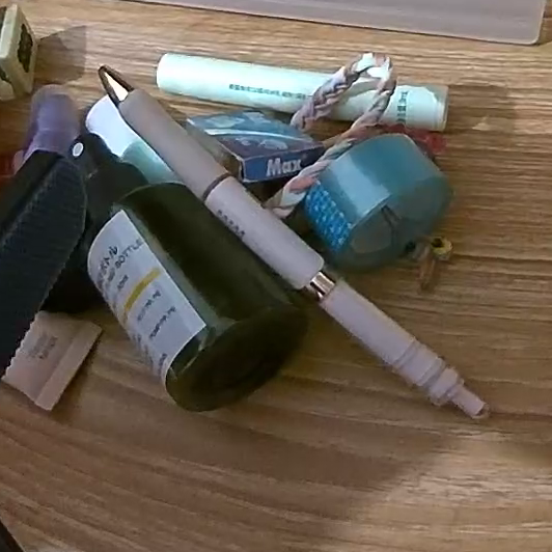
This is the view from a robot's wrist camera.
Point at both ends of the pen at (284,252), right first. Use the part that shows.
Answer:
(483,416) and (102,66)
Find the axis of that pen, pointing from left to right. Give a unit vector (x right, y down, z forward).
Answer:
(0.71, 0.69, -0.16)
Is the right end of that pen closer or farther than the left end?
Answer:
closer
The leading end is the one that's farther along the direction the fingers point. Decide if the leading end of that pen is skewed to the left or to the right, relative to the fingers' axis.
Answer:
left
